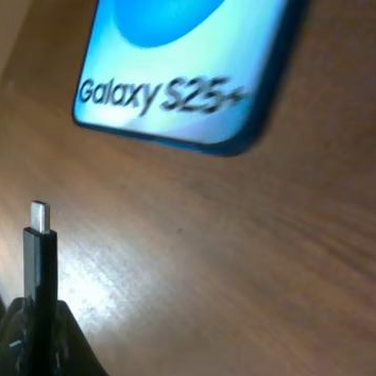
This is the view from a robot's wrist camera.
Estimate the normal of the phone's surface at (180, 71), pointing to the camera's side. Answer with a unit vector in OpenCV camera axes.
x=-0.58, y=-0.11, z=-0.81
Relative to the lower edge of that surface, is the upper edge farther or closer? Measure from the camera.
Farther.
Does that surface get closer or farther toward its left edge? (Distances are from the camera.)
Farther.
